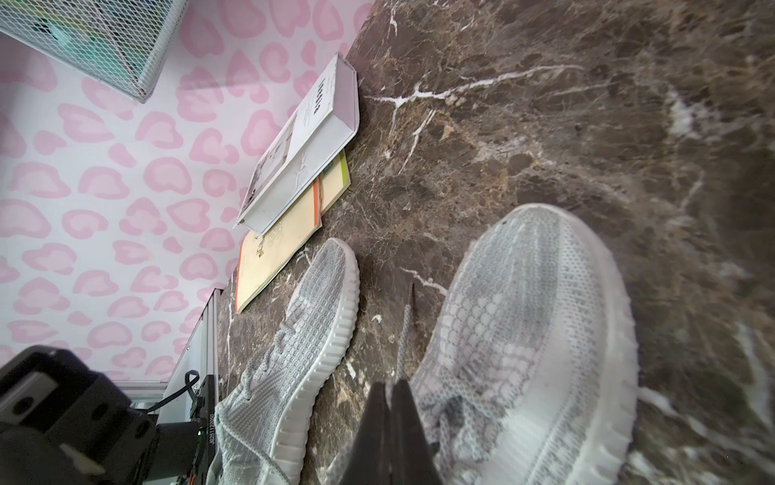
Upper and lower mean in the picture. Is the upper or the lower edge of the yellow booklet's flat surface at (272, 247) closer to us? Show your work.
Normal (right, down, forward): [-0.67, -0.29, -0.68]
Result: The lower edge

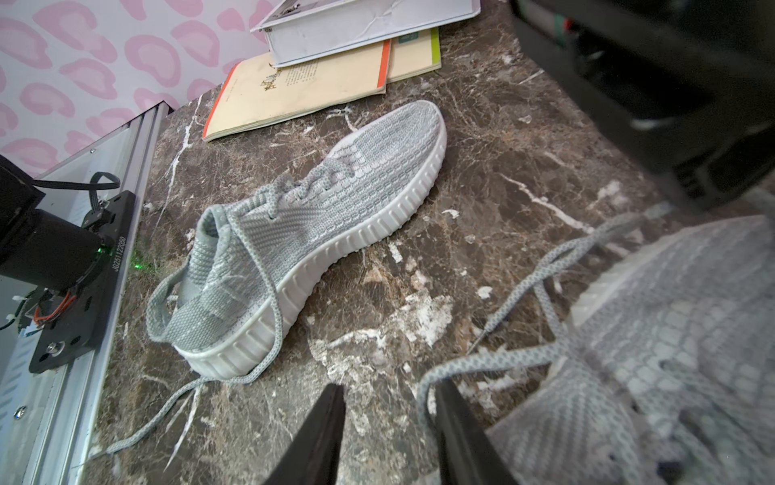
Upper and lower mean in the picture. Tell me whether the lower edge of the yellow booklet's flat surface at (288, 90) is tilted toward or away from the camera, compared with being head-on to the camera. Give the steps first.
Normal (right, down, forward): [-0.28, -0.45, -0.85]
Result: Toward the camera

